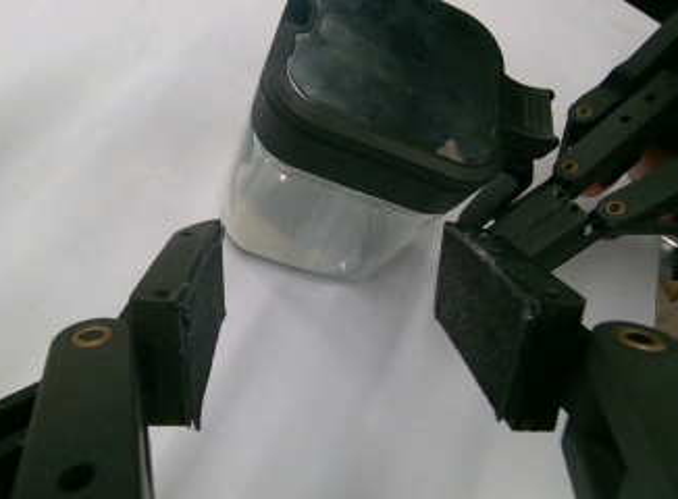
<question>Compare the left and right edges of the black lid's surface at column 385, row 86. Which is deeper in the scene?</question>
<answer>Right</answer>
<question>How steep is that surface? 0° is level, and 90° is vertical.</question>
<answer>2 degrees</answer>
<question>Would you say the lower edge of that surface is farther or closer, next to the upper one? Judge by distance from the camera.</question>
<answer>Closer</answer>
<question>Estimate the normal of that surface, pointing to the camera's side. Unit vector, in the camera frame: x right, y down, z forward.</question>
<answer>[0.35, -0.39, -0.86]</answer>
